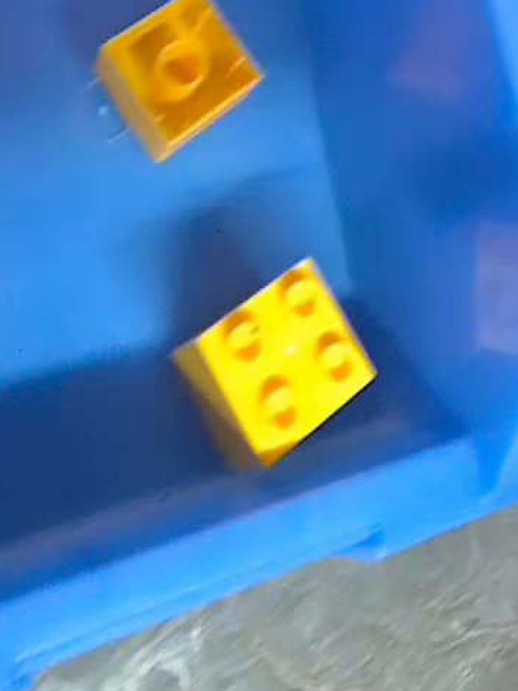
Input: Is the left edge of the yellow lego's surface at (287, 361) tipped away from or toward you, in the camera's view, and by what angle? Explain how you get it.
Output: Normal (right, down, forward): [0.22, -0.08, -0.97]
Result: toward by 14°
